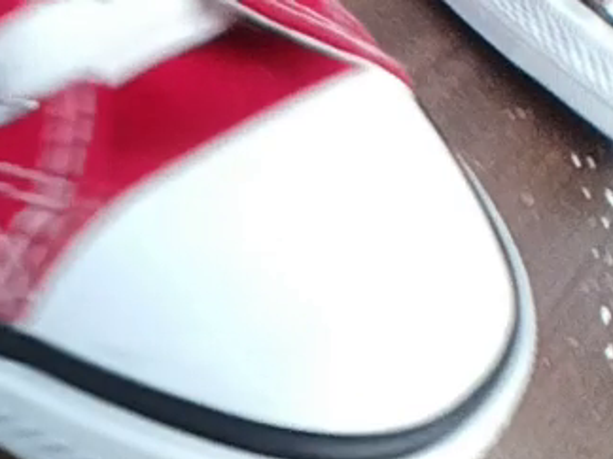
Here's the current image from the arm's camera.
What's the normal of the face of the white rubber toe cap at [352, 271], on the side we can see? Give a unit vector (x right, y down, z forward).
[0.44, -0.41, -0.80]

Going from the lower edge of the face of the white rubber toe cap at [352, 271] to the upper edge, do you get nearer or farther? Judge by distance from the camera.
Farther.

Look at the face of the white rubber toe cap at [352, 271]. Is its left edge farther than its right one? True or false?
False.

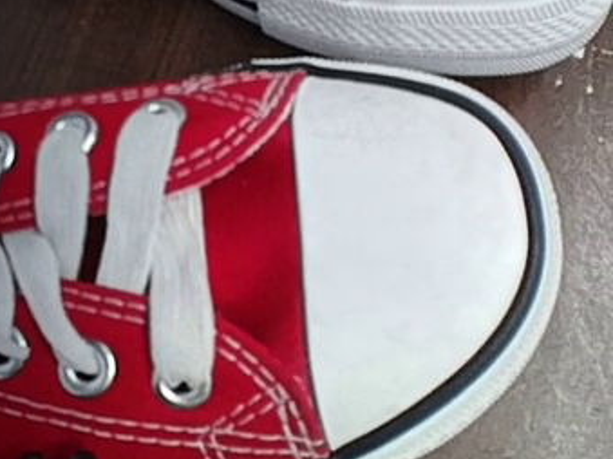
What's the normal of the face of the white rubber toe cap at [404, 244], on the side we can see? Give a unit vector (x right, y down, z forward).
[-0.06, -0.18, -0.98]

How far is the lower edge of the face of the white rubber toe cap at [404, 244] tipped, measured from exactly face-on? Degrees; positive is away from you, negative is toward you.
-9

